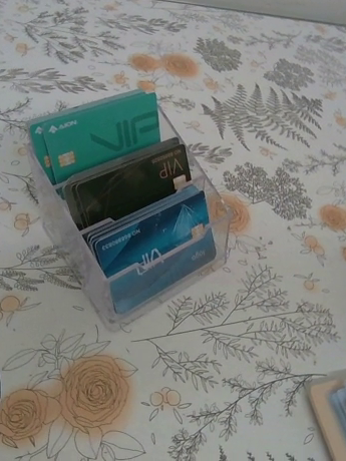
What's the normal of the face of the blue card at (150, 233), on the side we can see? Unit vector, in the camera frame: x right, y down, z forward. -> (0.59, 0.24, -0.77)
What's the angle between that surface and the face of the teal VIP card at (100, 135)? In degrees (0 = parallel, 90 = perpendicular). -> 6 degrees
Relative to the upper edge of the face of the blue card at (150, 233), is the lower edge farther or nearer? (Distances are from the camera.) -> Farther
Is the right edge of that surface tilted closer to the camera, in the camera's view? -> No
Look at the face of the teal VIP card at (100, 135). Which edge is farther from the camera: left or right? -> Right
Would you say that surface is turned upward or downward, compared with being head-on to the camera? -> Down
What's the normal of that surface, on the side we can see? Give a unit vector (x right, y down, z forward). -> (0.62, 0.32, -0.72)
